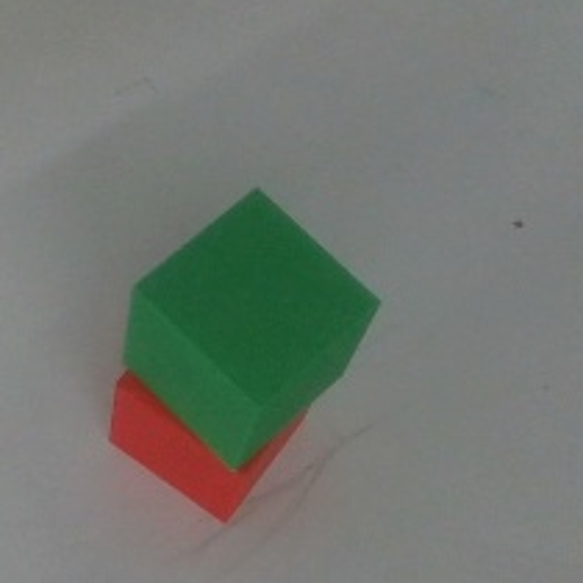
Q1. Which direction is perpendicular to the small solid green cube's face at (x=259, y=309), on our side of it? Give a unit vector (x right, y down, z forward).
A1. (0.17, -0.38, -0.91)

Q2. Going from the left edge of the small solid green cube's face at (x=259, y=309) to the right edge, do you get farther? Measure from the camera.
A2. yep

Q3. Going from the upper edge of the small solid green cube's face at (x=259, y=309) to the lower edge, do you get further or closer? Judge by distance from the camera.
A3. closer

